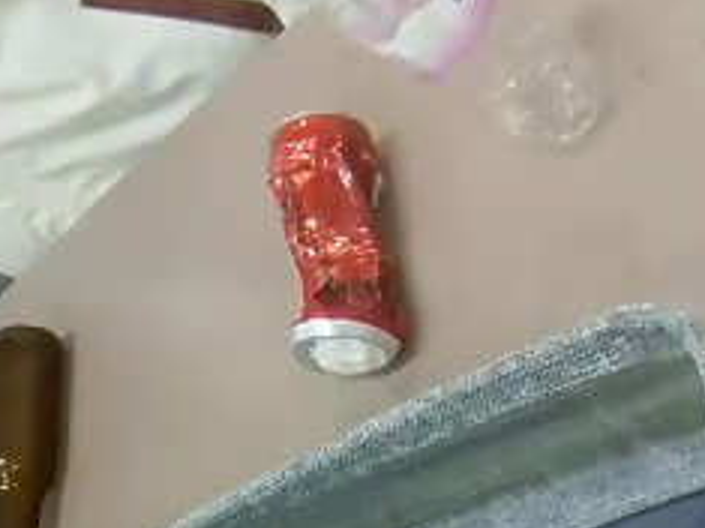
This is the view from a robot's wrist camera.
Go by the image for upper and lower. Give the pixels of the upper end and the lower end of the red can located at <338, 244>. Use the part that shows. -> <313, 113> and <359, 375>
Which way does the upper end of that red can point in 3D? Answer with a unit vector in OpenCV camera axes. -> x=-0.13, y=-0.84, z=0.52
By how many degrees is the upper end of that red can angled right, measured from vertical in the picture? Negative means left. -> -10
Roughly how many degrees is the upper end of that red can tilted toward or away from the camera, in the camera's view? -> away by 33°
